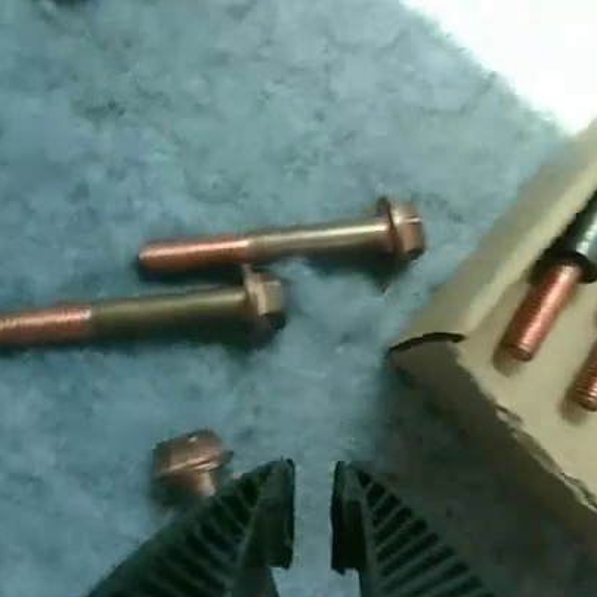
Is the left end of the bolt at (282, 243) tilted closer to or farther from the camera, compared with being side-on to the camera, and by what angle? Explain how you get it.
Ends: left (138, 261); right (422, 226)
Axis, right to left (right, down, forward): [-0.99, 0.14, -0.10]
Result: 5 deg closer.
